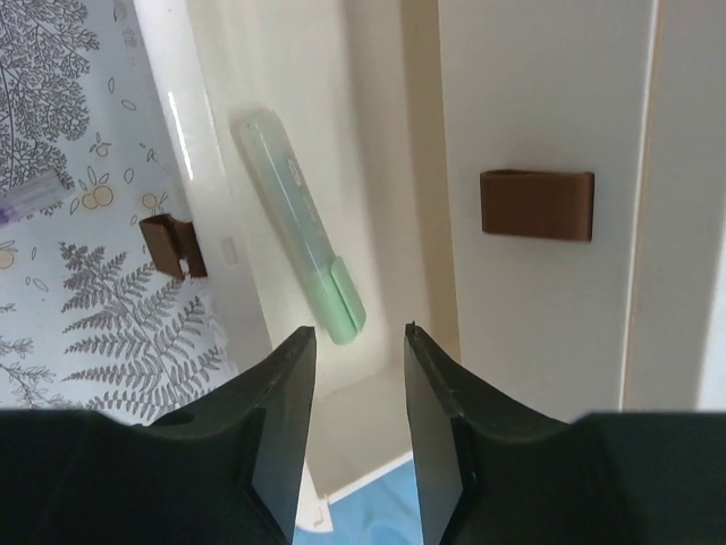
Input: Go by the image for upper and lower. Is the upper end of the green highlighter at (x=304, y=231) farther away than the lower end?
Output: Nope.
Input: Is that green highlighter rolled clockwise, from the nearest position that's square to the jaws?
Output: Nope.
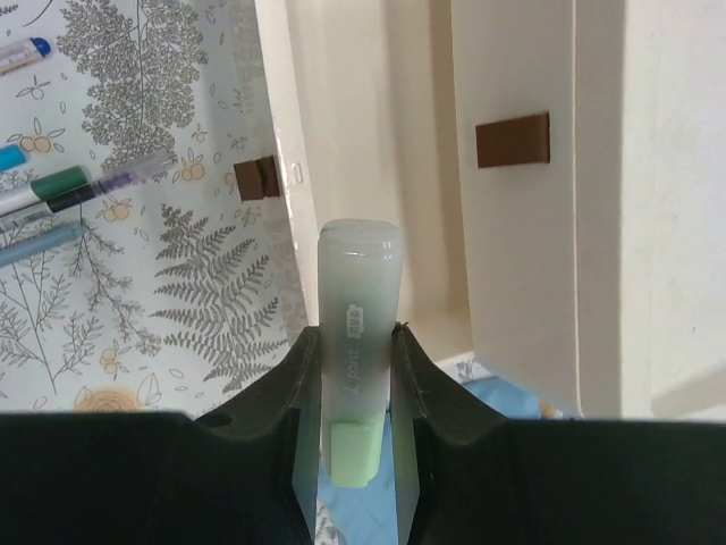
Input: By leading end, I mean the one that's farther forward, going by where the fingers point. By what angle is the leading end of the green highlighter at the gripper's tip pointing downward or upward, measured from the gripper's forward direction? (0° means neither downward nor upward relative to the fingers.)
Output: Up by 63°.
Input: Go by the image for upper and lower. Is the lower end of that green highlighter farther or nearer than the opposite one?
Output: Farther.
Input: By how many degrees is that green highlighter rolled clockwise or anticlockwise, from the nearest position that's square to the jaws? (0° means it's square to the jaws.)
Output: Clockwise by 3°.
